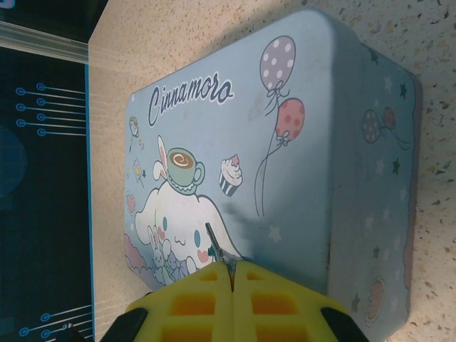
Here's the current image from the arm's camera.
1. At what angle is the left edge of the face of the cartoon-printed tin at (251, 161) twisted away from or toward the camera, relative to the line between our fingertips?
51 degrees away
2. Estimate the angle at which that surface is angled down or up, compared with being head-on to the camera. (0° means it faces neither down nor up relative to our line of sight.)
2 degrees up
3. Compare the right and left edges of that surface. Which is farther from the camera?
Left
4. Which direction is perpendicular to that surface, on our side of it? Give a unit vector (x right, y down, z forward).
[-0.79, 0.00, -0.62]
